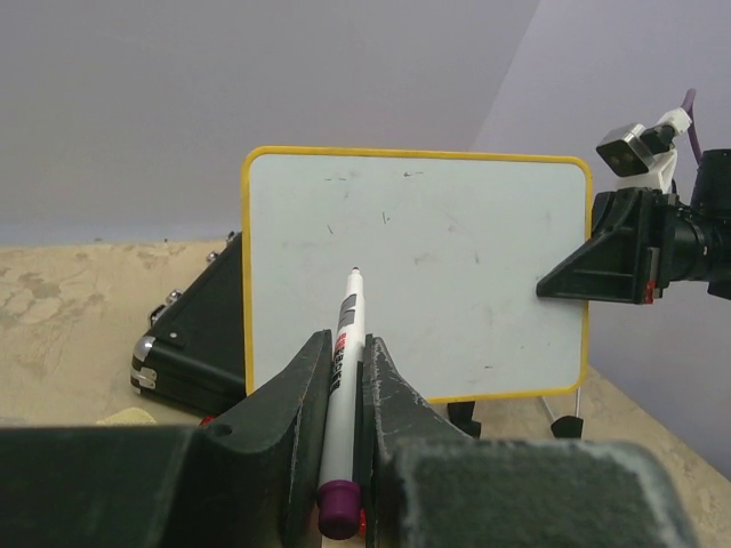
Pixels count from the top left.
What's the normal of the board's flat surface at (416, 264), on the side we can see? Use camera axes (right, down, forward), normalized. [0.16, 0.05, -0.99]
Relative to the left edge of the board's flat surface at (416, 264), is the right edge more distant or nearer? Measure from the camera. More distant
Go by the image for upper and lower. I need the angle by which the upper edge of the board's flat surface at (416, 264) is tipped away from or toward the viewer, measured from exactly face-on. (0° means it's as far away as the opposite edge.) 2° toward the viewer
